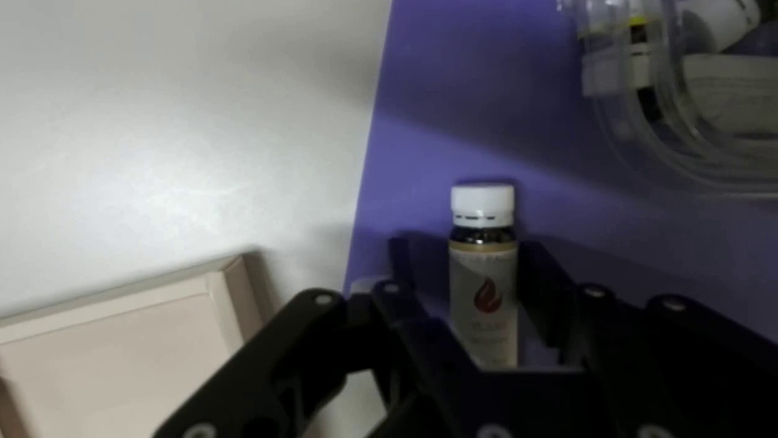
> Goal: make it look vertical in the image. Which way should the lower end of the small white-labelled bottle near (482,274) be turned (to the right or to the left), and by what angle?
turn it 3° left
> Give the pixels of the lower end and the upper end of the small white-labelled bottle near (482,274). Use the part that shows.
(486,369) and (478,183)
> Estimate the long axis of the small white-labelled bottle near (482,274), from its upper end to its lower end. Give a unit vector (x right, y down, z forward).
(0.05, 1.00, 0.06)
